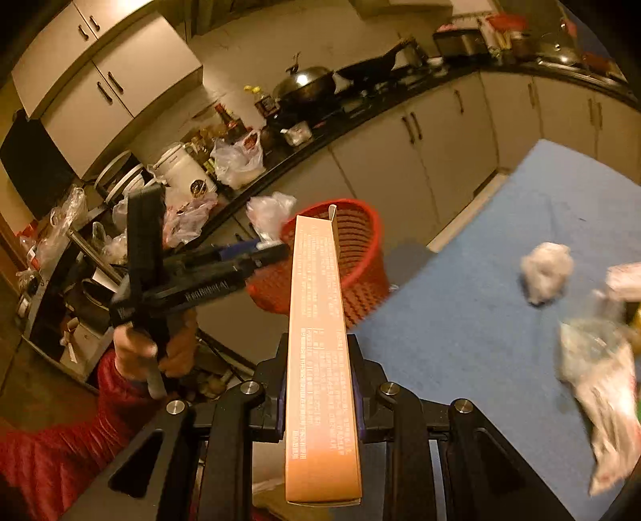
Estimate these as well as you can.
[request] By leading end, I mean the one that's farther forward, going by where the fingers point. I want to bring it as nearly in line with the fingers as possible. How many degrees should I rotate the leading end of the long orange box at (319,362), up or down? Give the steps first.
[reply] Ends: upper (315,215); lower (322,506)
Axis, lower to upper (right, down, forward): x=-0.03, y=-0.62, z=0.79
Fingers: x=-0.02, y=-0.19, z=0.98
Result: Turn it down by 27°.
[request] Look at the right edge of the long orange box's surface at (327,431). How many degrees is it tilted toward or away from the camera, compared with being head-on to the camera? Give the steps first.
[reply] Normal (right, down, forward): x=0.05, y=-0.83, z=-0.56
Result: Away from the camera by 5°.
